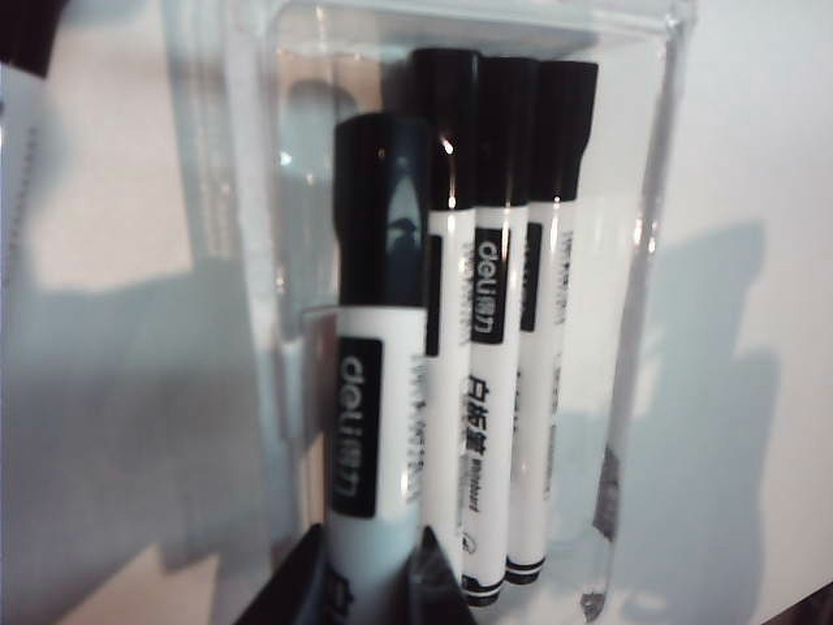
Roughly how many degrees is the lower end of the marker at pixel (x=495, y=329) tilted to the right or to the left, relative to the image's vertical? Left by 3 degrees
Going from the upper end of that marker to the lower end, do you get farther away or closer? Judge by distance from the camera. Farther away
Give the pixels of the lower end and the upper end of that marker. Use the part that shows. (x=482, y=605) and (x=508, y=57)
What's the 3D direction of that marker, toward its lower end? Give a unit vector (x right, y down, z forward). x=0.00, y=0.95, z=0.33
